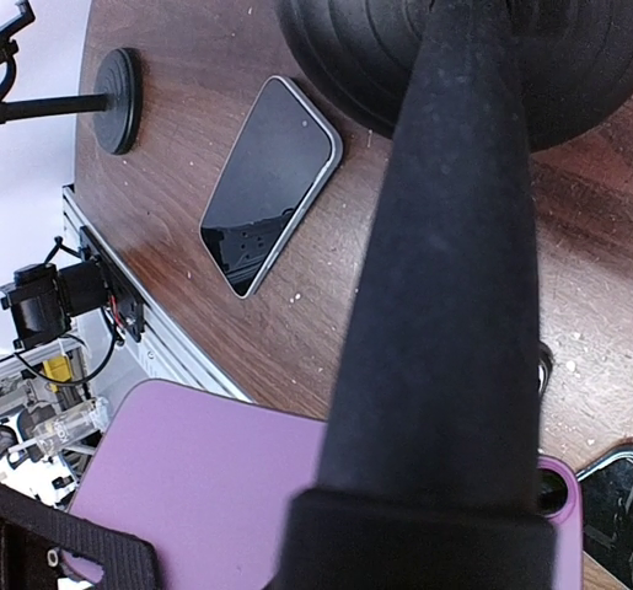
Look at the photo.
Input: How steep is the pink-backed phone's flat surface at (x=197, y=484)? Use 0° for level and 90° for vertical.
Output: 71 degrees
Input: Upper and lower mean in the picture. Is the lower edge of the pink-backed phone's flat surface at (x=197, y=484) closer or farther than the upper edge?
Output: Closer
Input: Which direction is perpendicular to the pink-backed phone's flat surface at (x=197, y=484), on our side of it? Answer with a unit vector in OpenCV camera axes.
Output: [-0.03, -0.68, -0.73]
